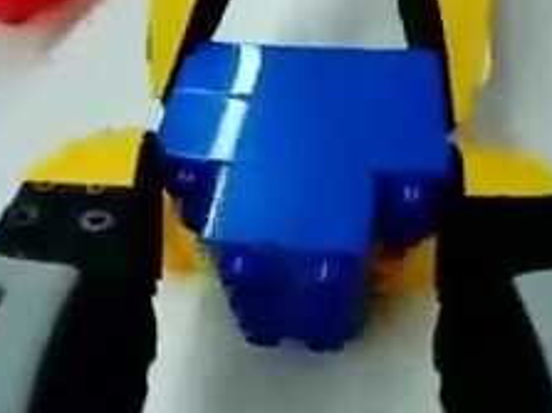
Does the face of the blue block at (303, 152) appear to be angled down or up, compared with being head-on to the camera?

Up.

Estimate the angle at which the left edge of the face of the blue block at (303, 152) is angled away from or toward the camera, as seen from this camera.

Away by 3°.

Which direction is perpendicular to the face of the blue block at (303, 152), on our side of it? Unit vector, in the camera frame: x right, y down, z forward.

x=-0.08, y=-0.48, z=-0.87

